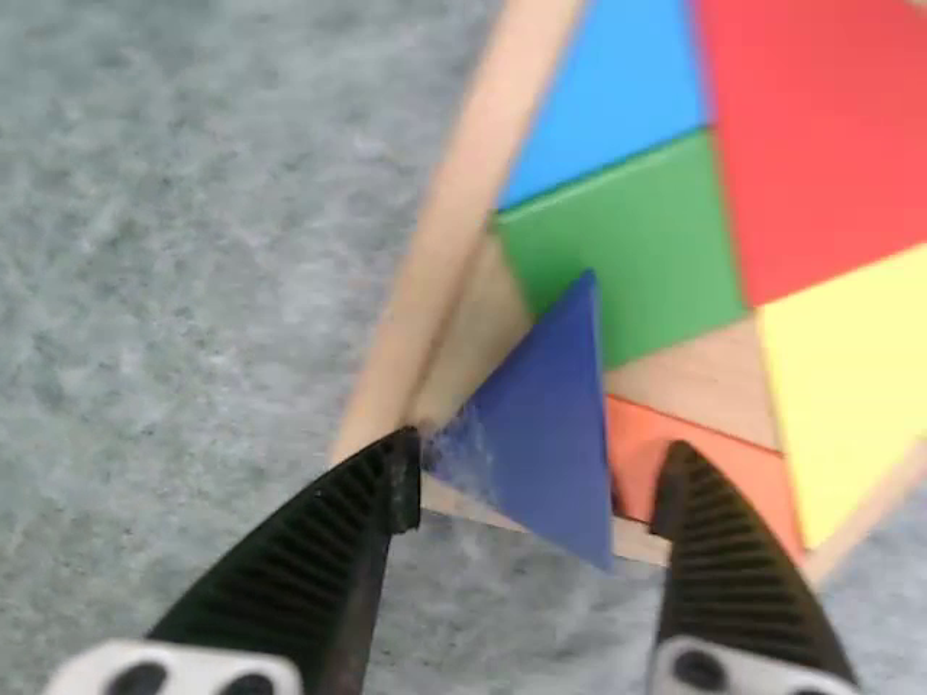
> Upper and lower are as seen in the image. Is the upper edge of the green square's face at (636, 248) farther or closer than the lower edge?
closer
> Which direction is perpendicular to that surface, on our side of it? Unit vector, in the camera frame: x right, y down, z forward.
(0.06, 0.49, -0.87)
